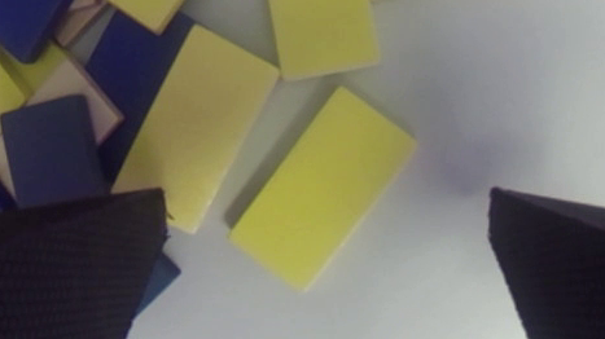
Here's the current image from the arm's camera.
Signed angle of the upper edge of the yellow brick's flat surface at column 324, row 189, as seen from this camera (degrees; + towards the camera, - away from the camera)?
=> 9
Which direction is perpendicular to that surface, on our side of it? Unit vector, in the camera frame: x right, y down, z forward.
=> (-0.12, 0.13, -0.98)
